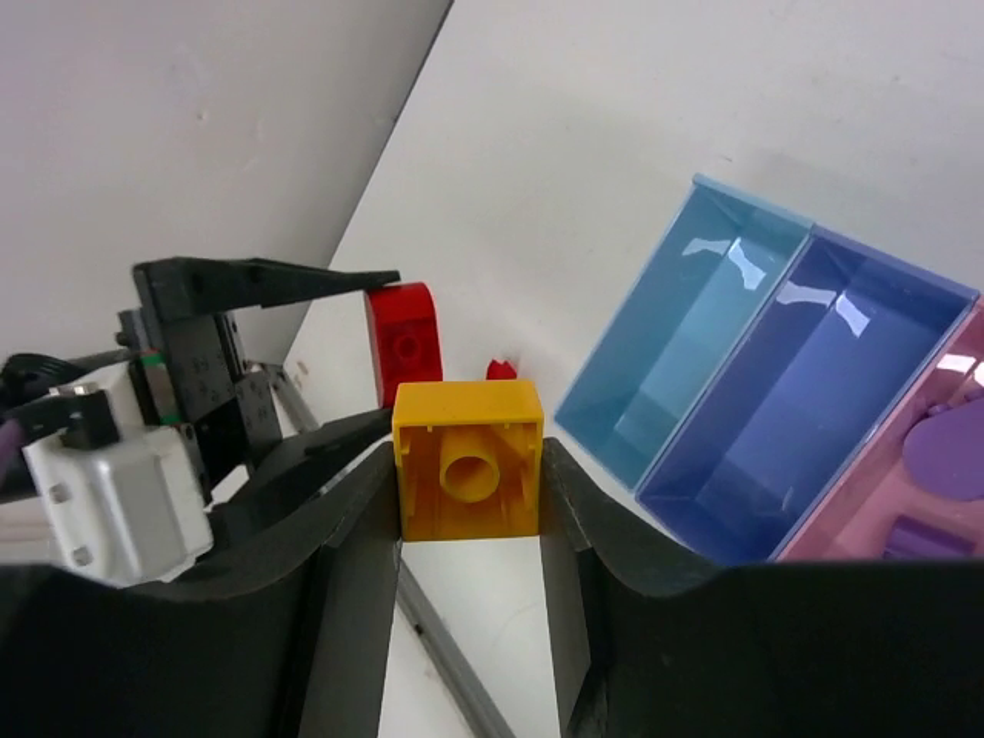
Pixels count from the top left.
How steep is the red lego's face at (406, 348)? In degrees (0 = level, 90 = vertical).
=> 69°
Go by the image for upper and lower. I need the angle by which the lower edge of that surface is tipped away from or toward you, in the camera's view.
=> away from me by 7°
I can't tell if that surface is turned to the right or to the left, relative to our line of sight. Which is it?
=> to the right
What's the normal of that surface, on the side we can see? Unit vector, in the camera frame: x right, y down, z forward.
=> x=0.40, y=0.14, z=-0.91
